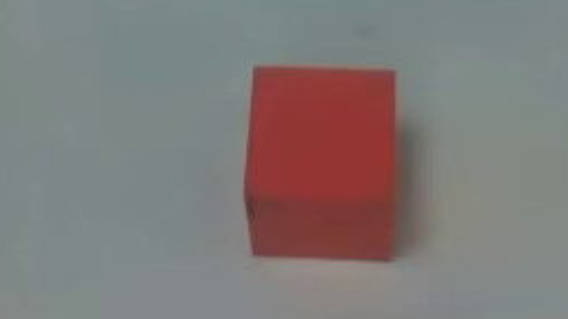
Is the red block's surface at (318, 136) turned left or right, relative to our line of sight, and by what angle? 0°.
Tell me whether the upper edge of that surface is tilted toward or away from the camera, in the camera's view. Away from the camera.
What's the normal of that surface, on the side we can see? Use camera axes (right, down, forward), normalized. x=-0.03, y=-0.42, z=-0.91
